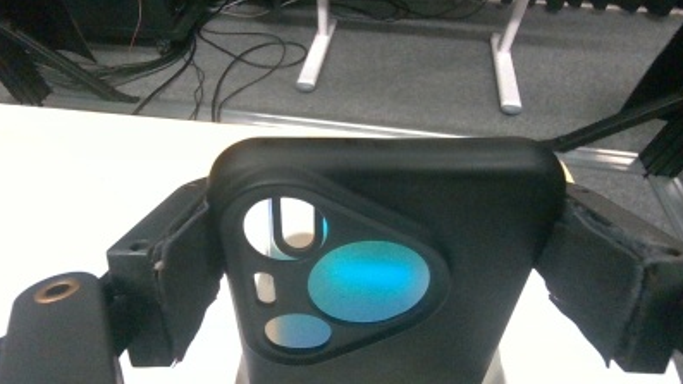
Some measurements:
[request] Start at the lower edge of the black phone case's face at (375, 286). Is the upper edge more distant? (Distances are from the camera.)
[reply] No.
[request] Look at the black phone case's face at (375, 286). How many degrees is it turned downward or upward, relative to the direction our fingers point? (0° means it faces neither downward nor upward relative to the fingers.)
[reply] 7 deg down.
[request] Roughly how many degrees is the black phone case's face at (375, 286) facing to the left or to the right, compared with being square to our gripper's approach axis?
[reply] 1 deg right.
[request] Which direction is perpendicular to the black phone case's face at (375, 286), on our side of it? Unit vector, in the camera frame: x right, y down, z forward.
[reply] [0.03, 0.46, -0.89]
